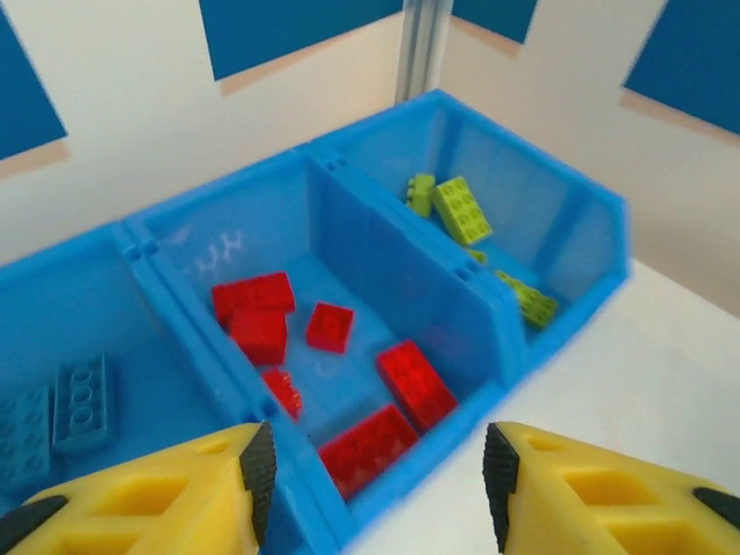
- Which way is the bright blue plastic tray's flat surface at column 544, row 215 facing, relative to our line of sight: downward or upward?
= Down.
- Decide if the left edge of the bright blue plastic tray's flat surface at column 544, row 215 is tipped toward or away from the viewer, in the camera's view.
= Away.
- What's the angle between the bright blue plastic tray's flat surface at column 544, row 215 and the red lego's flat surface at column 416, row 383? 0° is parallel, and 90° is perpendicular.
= 85 deg.
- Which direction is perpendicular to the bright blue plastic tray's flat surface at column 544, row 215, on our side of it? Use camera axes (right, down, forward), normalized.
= (-0.75, 0.44, -0.50)
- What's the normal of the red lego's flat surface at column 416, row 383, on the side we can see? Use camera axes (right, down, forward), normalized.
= (0.06, -0.60, -0.80)
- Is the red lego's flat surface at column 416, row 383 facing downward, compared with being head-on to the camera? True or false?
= False.
